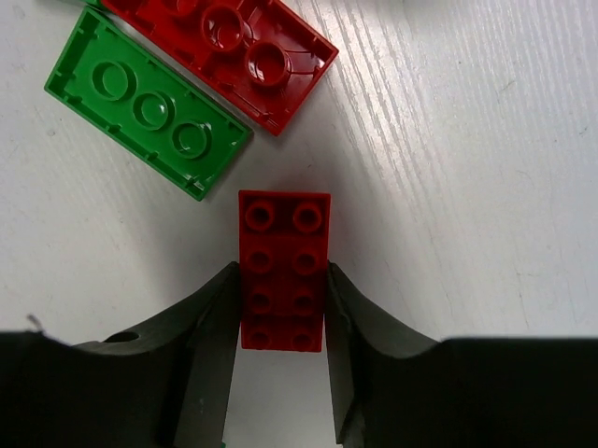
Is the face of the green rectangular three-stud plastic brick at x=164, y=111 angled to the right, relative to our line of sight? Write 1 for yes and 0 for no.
0
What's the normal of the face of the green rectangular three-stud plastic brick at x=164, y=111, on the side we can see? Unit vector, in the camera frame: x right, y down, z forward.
(-0.08, 0.35, -0.93)
